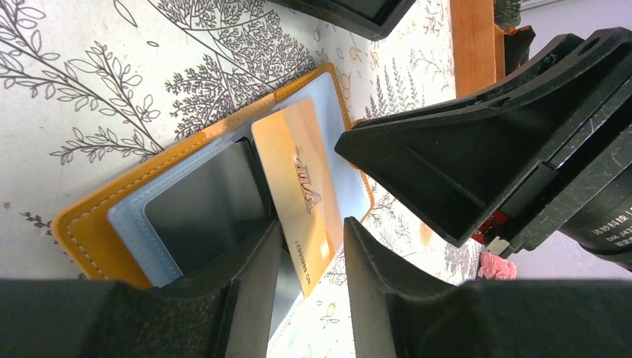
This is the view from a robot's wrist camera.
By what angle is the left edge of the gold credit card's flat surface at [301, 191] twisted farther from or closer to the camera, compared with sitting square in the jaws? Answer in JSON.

{"direction": "closer", "degrees": 59}

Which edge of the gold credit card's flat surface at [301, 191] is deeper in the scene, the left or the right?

Right.

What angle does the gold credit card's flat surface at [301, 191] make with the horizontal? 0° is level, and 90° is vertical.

7°.

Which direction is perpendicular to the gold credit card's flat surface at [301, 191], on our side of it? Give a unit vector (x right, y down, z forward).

[0.86, -0.03, -0.51]

